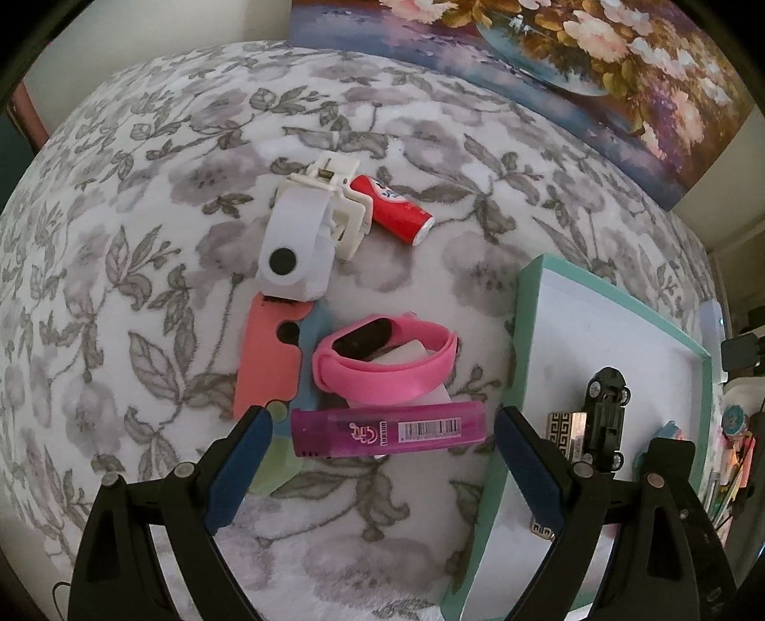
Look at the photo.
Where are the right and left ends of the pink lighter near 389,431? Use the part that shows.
486,418 and 291,436
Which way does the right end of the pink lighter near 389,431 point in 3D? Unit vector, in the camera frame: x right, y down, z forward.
x=0.99, y=-0.04, z=0.13
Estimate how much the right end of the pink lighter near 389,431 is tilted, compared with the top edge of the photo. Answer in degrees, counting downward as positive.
-5
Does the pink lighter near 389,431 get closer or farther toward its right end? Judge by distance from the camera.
Farther.
